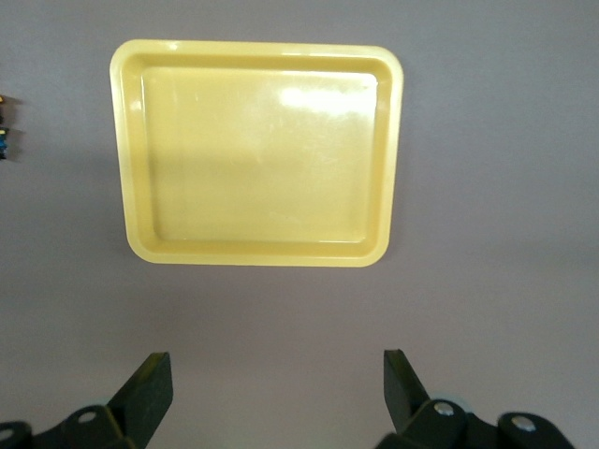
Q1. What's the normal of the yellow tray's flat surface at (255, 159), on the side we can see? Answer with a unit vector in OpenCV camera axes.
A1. [0.00, 0.26, -0.96]

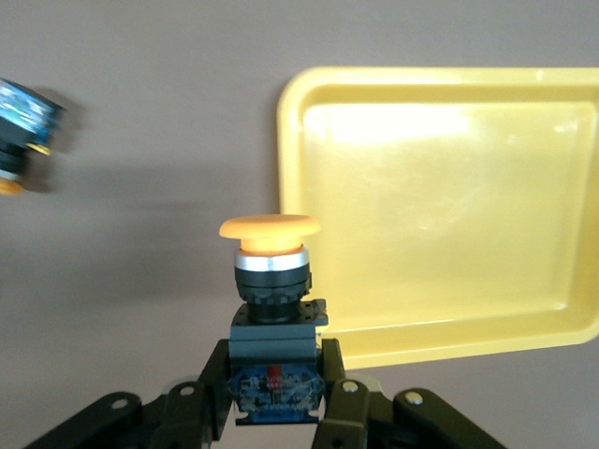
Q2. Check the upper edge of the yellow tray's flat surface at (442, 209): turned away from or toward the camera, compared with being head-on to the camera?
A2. toward the camera

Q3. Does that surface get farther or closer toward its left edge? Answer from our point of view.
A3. closer

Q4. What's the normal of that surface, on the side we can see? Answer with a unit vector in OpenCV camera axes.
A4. [0.12, 0.22, -0.97]

